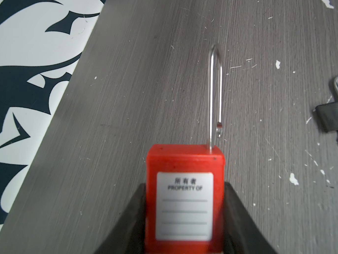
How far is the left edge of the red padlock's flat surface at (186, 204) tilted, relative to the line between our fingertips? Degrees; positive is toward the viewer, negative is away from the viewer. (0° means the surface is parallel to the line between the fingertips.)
0

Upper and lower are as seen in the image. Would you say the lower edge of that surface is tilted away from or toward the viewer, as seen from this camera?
away

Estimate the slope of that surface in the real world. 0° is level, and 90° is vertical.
31 deg

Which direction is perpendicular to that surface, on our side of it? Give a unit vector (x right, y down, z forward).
x=-0.08, y=0.07, z=-0.99

